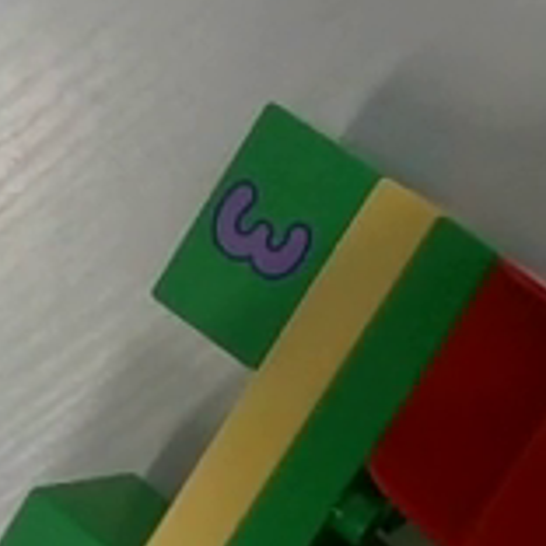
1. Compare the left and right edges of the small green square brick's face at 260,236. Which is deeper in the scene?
Left
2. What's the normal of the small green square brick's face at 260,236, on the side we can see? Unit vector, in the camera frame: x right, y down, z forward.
(-0.36, -0.11, -0.92)
